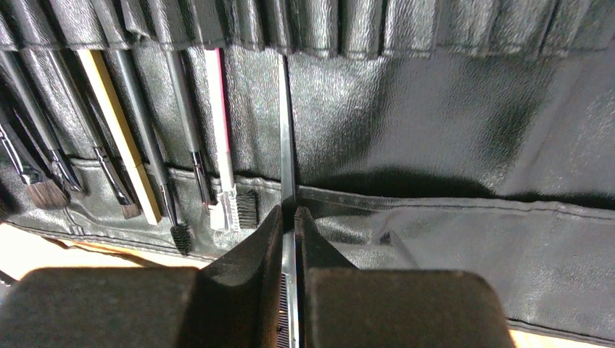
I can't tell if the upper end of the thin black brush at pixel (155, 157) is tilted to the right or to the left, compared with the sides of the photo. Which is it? left
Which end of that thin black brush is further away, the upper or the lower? lower
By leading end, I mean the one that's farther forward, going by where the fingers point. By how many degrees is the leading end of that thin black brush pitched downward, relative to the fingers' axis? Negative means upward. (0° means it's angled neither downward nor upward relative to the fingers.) -71
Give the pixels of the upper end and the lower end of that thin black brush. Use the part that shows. (121, 50) and (186, 254)
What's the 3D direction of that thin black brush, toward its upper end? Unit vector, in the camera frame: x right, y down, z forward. x=-0.03, y=-0.85, z=-0.52
